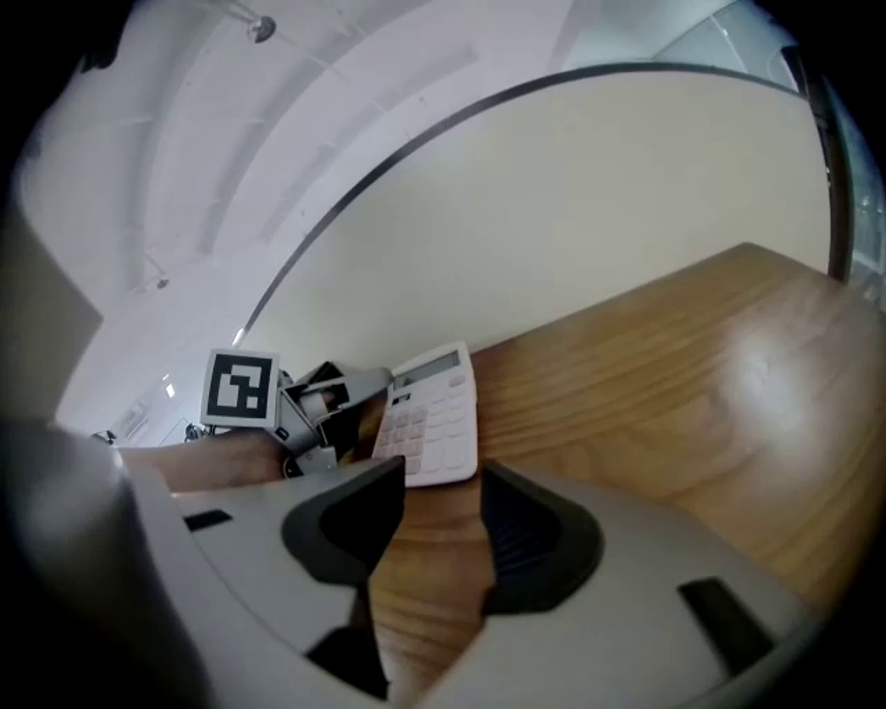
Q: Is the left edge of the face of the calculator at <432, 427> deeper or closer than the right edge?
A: deeper
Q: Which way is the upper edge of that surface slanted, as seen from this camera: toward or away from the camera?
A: away
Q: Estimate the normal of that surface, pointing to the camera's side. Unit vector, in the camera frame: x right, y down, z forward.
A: [-0.52, -0.63, -0.58]
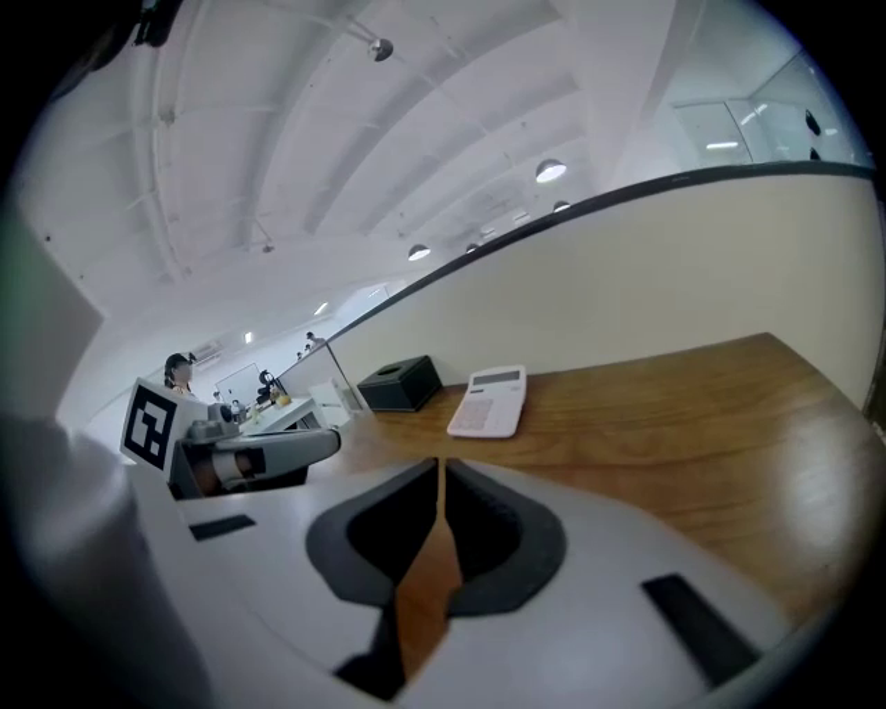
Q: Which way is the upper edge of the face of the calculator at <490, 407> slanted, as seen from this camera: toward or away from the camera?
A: away
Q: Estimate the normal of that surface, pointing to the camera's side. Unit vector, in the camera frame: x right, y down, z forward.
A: [-0.49, -0.78, -0.39]
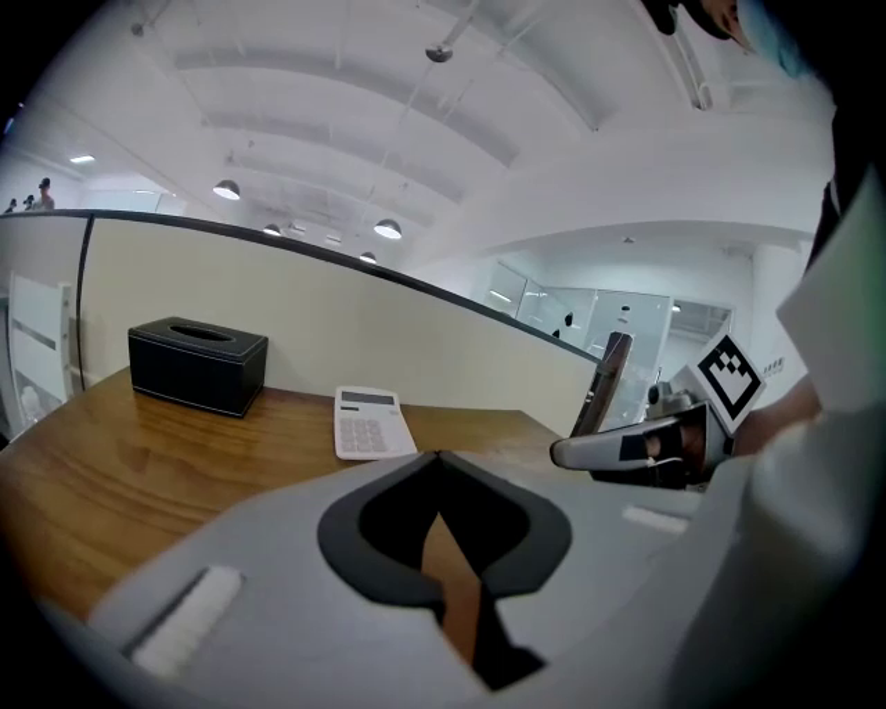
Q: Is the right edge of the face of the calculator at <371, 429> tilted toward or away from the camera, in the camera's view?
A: away
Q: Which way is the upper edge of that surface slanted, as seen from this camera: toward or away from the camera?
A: away
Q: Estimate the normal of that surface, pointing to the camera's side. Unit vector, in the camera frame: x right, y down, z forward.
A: [0.39, -0.86, -0.33]
